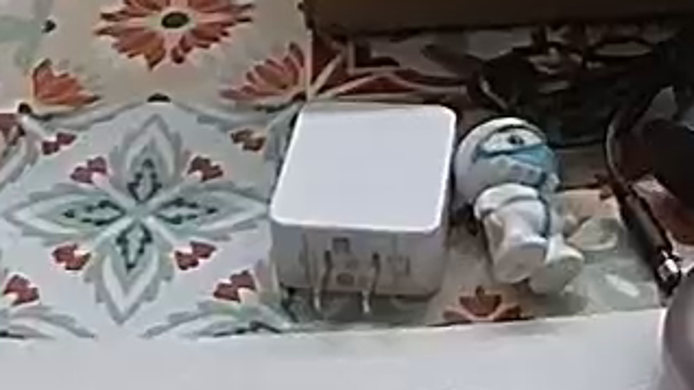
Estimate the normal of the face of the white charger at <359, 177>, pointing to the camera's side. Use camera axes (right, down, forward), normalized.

(-0.07, -0.75, -0.66)

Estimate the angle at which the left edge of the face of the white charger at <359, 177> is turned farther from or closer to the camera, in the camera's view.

farther from the camera by 5°

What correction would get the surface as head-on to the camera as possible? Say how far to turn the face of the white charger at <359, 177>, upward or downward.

turn it downward by 49°

